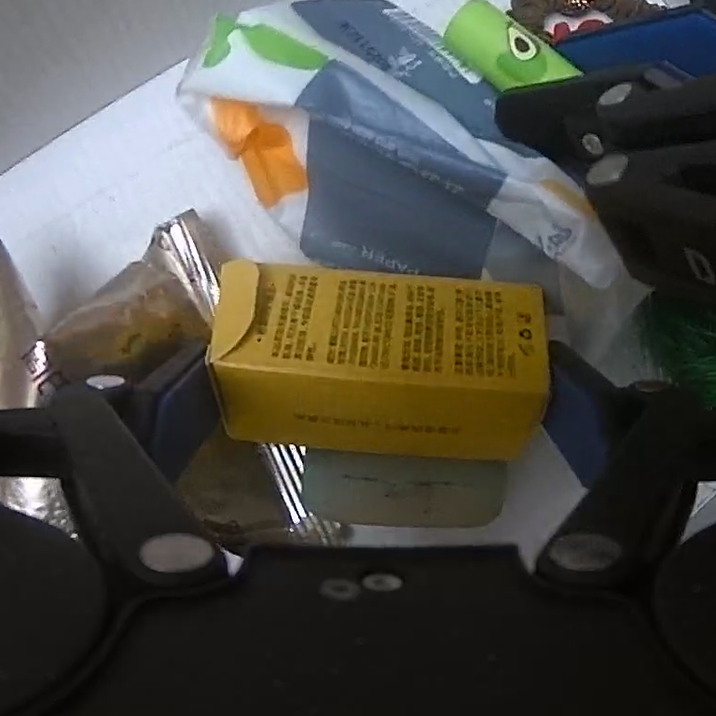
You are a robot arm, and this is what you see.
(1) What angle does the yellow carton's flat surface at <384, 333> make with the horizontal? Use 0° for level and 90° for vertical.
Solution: 30 degrees.
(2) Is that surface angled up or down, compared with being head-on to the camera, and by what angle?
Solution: Up by 34 degrees.
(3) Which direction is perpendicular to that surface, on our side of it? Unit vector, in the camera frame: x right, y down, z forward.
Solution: x=-0.07, y=-0.52, z=-0.85
